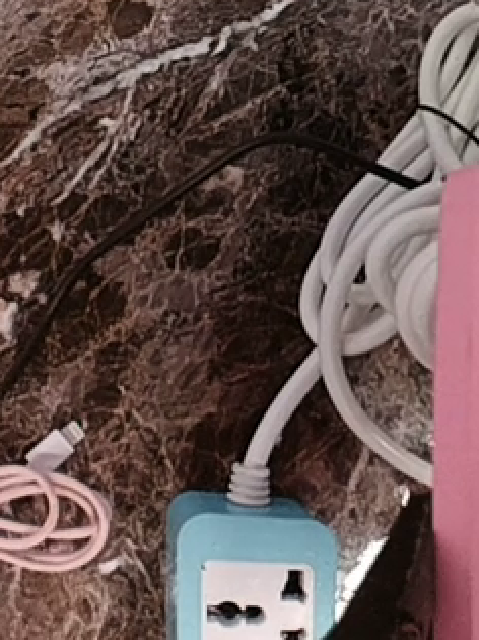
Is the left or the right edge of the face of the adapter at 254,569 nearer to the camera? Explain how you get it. Normal (right, down, forward): (0.15, -0.02, -0.99)
Result: Left.
